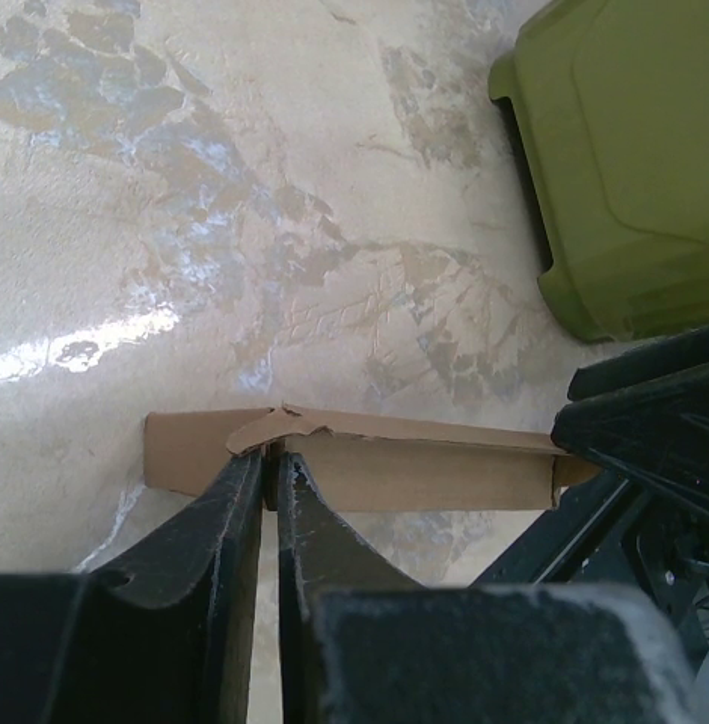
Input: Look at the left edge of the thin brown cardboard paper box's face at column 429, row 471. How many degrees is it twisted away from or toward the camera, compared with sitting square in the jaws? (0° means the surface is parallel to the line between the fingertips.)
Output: 31° toward
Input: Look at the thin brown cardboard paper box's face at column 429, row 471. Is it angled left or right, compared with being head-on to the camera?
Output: Right
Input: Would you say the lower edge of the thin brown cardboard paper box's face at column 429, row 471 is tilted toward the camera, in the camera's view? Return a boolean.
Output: False
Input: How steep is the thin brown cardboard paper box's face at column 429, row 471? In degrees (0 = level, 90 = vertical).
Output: 22°
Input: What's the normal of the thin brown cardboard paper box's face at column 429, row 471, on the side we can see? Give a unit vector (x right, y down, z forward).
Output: [0.60, 0.16, -0.78]
